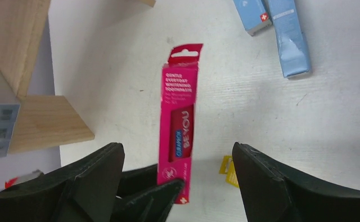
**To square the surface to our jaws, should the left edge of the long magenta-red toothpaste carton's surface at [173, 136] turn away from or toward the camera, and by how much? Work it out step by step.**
Normal (right, down, forward): x=0.13, y=0.30, z=-0.95
Line between the fingertips: x=1.00, y=0.01, z=0.01
Result: turn it 7° away from the camera

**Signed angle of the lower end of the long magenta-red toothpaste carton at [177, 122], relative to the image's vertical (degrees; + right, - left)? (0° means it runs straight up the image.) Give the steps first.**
Ends: lower [172, 203]; upper [182, 43]
Result: -4

